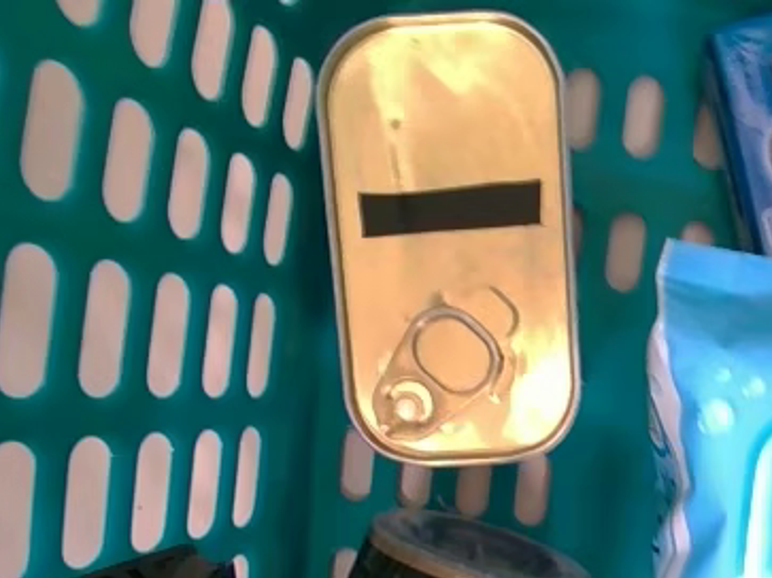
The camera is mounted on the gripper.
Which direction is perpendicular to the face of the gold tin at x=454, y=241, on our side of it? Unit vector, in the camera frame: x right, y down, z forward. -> x=-0.23, y=-0.08, z=-0.97
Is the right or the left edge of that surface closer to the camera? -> right
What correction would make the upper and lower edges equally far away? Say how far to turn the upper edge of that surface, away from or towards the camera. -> turn it towards the camera by 8 degrees
